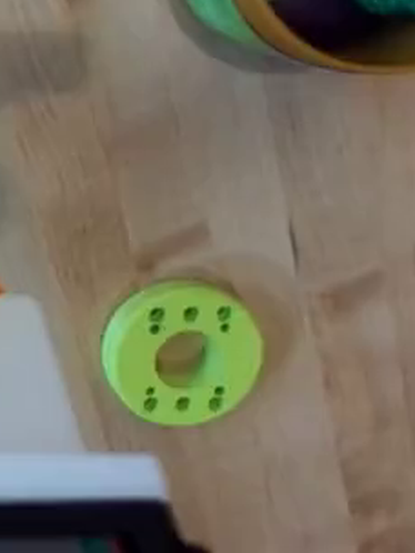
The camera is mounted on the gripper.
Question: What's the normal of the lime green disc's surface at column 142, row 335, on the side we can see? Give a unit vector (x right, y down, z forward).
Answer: x=0.43, y=0.27, z=-0.86

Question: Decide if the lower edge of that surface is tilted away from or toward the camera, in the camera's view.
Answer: Away.

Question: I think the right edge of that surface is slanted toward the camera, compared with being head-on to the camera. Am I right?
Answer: No.

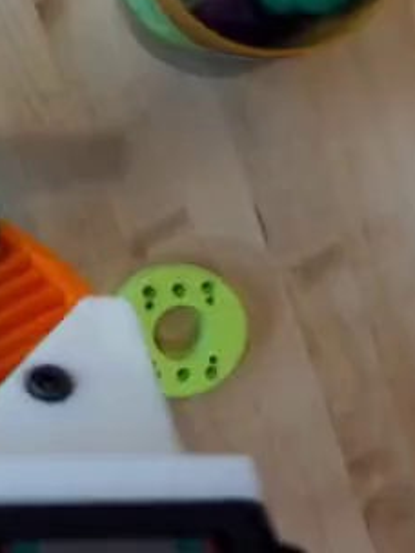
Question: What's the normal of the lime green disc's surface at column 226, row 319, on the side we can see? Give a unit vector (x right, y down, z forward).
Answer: x=0.39, y=0.16, z=-0.91

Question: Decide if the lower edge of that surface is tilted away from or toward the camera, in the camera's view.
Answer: Away.

